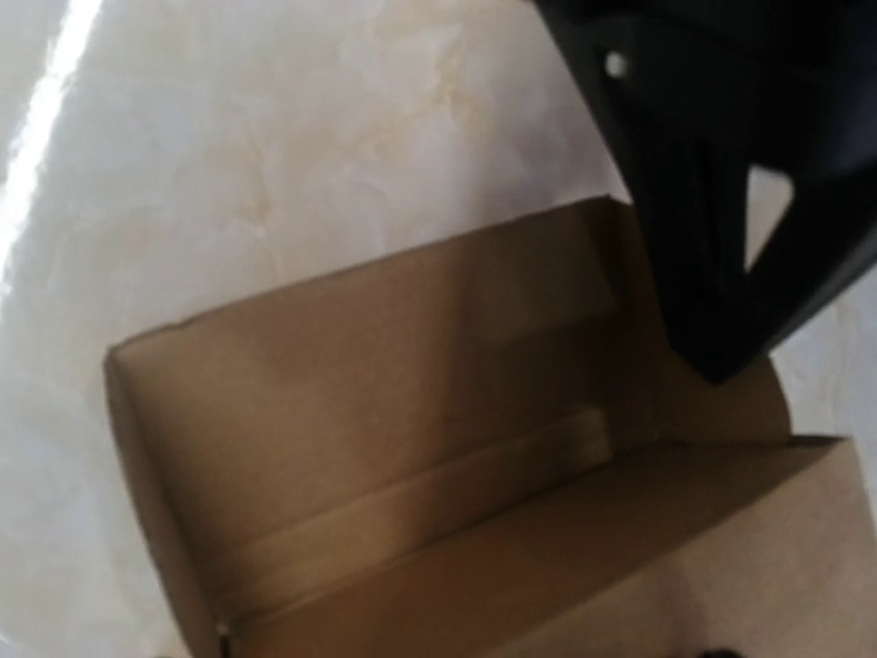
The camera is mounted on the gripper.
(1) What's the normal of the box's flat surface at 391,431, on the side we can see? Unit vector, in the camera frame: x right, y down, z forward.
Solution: x=0.31, y=-0.06, z=-0.95
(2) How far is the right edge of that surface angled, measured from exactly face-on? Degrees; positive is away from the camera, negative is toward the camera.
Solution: 14
